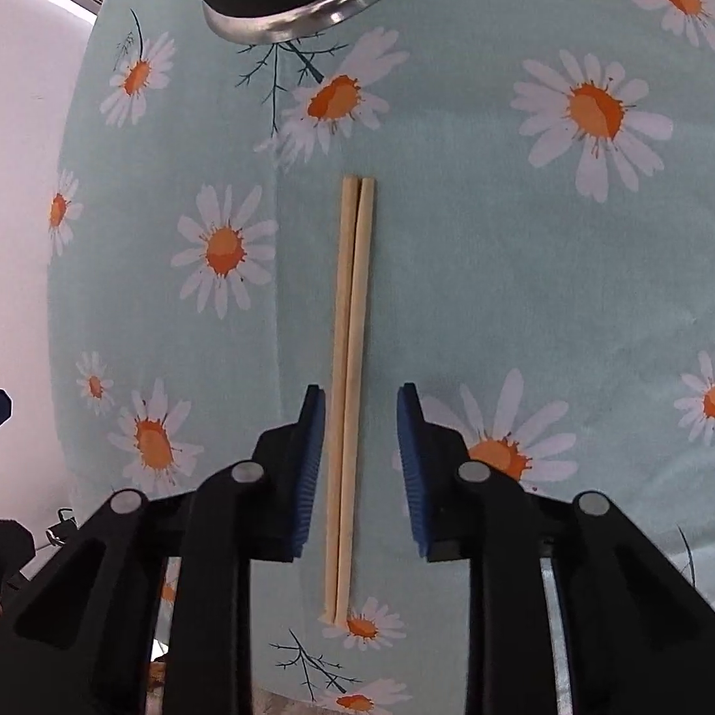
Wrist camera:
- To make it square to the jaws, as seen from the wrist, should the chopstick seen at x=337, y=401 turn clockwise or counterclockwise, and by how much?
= Turn it CCW by 3 deg
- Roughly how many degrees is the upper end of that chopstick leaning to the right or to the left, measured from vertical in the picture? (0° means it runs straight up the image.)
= Right by 3 deg
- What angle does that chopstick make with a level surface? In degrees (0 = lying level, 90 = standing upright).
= 0 deg
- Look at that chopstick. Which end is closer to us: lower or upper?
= Upper
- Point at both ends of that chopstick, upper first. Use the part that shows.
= x=349, y=175 and x=329, y=623
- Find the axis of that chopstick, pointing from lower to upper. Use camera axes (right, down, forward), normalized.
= [0.05, -0.99, -0.15]
